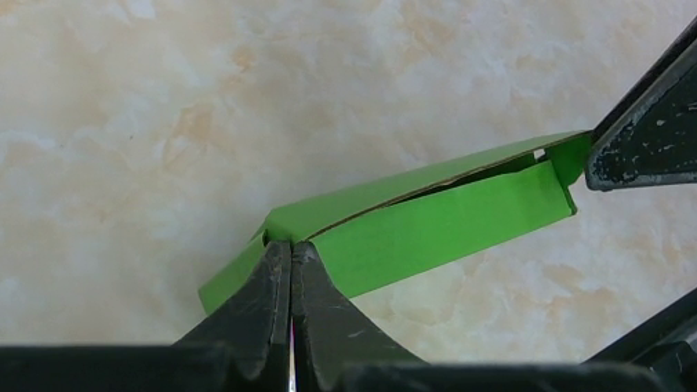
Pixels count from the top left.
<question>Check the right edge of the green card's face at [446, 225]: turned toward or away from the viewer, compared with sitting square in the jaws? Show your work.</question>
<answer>Normal (right, down, forward): x=0.46, y=-0.08, z=-0.88
Line between the fingertips: x=1.00, y=-0.01, z=0.09
Result: Away</answer>
